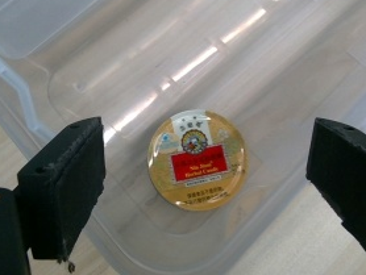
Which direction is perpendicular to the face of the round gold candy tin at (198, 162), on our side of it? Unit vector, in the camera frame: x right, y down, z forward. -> x=0.02, y=-0.14, z=-0.99
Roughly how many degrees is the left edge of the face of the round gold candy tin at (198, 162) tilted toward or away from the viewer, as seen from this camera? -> Toward the viewer by 4°.
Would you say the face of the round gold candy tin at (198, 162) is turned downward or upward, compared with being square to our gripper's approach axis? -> Upward.
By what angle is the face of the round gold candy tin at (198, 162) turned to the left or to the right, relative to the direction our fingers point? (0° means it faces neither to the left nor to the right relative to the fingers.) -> To the right by 1°.
